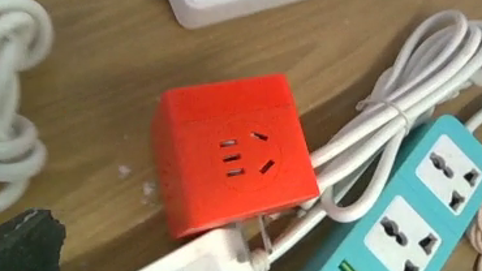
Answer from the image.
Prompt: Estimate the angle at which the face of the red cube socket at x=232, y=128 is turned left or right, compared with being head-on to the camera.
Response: 13 degrees right.

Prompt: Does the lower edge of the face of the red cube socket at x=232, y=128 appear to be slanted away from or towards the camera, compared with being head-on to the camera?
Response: Towards.

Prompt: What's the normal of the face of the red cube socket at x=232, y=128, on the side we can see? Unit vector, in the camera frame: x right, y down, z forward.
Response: (0.23, -0.27, -0.94)

